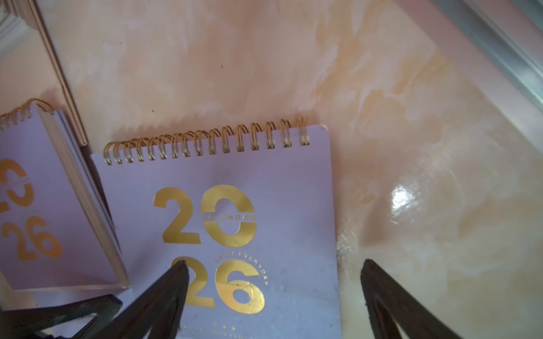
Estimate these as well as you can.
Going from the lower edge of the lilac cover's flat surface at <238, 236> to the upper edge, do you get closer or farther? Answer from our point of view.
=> Closer.
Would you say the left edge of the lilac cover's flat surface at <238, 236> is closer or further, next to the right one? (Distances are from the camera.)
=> Further.
